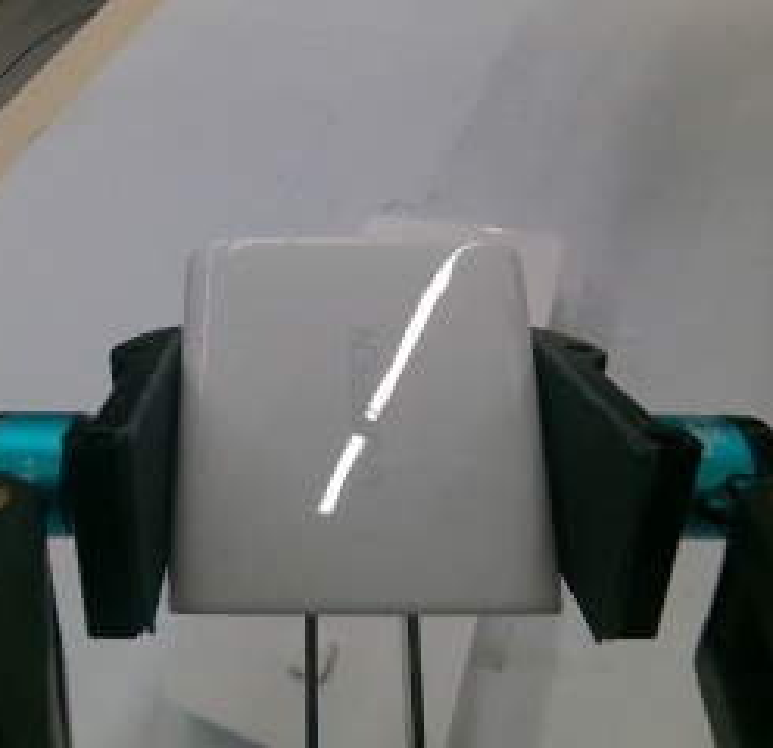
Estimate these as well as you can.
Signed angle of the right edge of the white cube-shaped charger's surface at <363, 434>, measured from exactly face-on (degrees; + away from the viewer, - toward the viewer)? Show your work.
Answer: Normal (right, down, forward): (0.07, -0.32, -0.94)
Result: 2
